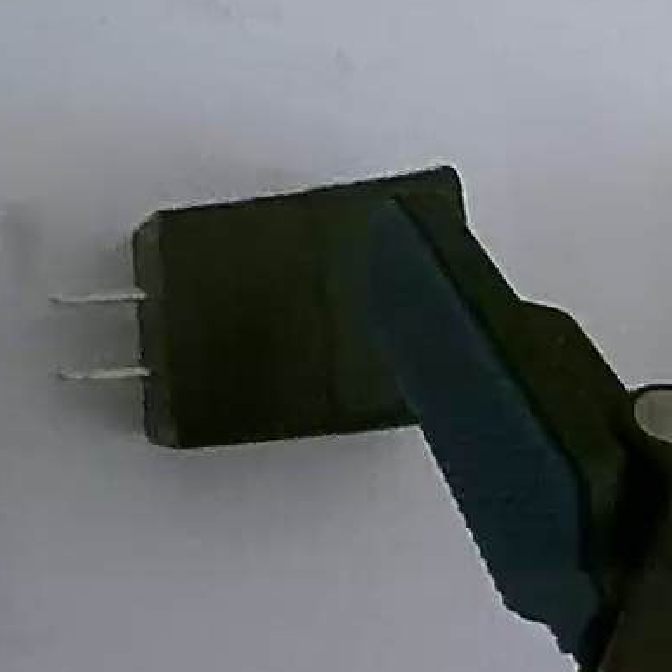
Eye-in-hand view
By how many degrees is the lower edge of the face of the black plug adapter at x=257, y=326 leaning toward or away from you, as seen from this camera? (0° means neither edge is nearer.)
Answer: toward by 2°
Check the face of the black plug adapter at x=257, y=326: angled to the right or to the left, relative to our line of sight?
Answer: right
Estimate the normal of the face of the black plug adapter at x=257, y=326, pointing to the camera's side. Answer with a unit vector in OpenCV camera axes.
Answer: (0.33, -0.02, -0.94)
